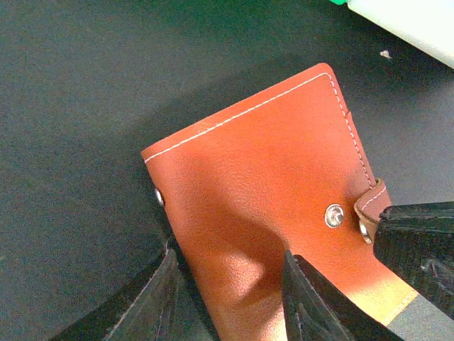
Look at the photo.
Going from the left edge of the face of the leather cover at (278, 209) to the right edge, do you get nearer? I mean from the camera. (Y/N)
N
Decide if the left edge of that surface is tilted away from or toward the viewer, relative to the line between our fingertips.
toward
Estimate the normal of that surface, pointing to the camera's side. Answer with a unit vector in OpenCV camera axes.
x=0.27, y=-0.01, z=-0.96
